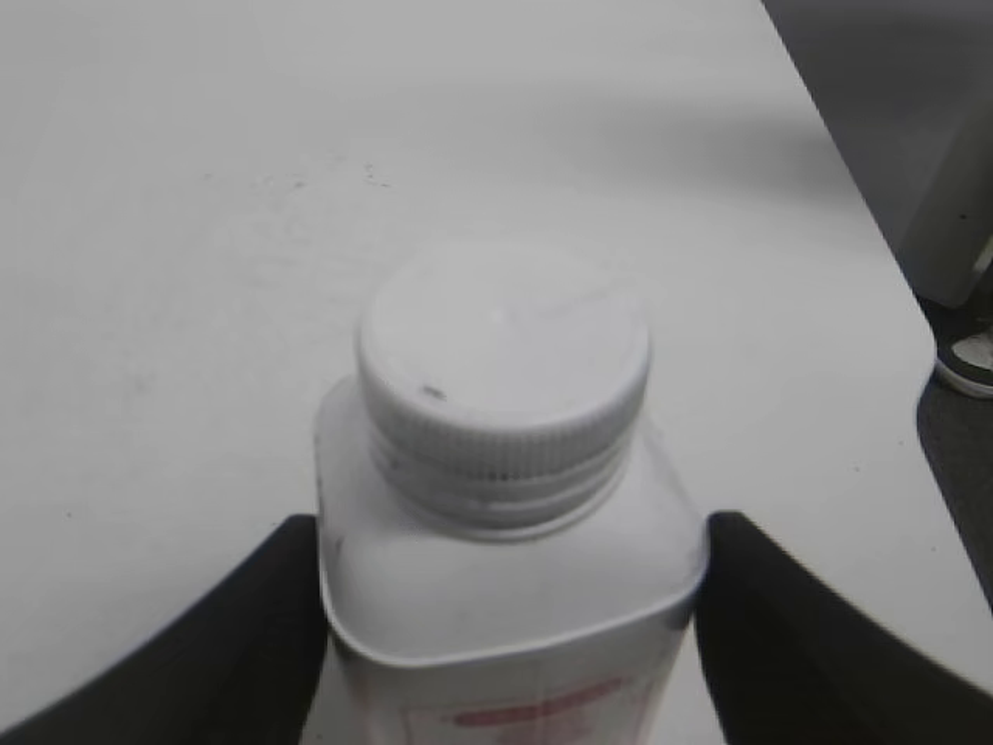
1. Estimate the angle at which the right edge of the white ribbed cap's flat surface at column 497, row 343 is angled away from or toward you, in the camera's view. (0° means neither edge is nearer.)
2° away
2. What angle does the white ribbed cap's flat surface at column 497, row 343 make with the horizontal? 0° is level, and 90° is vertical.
1°
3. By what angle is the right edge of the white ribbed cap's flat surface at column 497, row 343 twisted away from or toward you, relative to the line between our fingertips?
1° away
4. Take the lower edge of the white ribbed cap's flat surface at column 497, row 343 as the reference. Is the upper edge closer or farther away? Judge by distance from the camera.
farther away
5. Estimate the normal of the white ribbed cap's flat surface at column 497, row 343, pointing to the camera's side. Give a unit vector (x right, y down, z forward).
x=0.02, y=-0.70, z=-0.71
